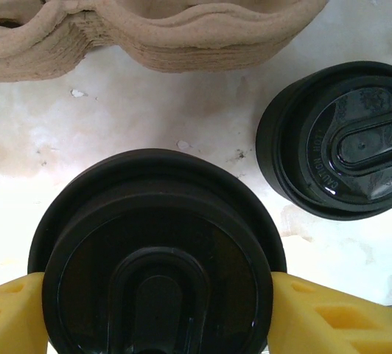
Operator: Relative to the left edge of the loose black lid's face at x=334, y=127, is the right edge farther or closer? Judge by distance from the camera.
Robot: Farther.
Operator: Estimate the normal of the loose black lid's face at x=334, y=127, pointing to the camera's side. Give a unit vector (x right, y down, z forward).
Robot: [0.12, 0.14, -0.98]
